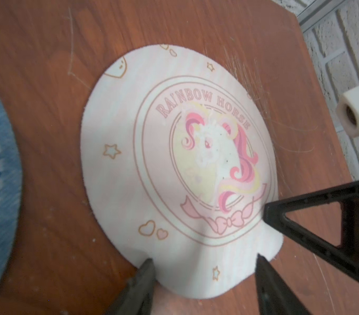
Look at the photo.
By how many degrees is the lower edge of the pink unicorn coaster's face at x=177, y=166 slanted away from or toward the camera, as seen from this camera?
12° toward
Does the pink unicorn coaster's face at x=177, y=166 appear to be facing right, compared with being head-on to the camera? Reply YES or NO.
YES
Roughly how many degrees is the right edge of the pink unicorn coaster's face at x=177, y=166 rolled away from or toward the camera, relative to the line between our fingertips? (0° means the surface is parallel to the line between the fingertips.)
36° away
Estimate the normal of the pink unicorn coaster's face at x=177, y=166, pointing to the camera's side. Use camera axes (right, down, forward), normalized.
[0.45, -0.23, -0.86]
